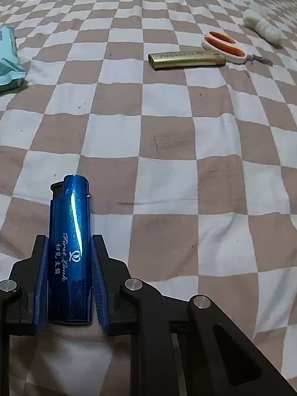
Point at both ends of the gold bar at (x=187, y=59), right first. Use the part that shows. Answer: (x=225, y=58) and (x=148, y=62)
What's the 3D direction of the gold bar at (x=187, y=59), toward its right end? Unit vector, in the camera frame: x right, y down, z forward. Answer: x=0.97, y=-0.19, z=0.17
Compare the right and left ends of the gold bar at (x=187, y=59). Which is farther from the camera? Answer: The right end.
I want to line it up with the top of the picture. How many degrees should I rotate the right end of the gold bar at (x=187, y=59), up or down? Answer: Turn it down by 3°.
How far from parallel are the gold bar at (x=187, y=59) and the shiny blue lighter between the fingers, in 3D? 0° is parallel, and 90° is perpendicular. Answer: 84°.
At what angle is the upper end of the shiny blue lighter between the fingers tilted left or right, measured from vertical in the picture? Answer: Right by 1°.
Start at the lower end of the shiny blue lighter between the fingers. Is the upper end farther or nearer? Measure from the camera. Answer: Farther.
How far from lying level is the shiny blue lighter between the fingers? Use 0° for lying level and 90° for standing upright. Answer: 2°.
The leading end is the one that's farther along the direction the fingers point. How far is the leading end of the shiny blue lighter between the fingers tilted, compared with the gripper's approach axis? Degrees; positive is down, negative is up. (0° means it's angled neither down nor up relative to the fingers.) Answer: -46
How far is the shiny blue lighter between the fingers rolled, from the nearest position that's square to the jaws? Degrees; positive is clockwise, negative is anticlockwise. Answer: 1
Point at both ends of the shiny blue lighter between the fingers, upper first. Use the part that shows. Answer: (x=70, y=175) and (x=69, y=324)
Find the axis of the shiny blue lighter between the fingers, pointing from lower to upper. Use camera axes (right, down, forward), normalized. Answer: x=-0.14, y=-0.90, z=0.41
